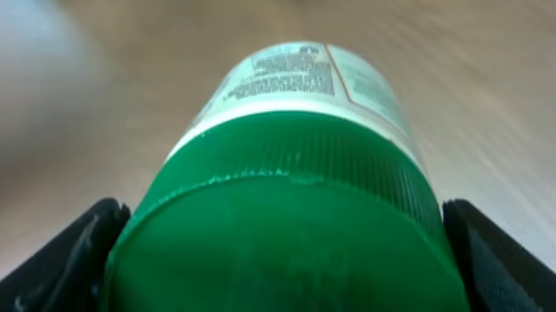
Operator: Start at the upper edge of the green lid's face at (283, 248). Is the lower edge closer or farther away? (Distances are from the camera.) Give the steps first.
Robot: Normal (right, down, forward): [-0.10, 0.41, -0.91]
Result: Farther away.
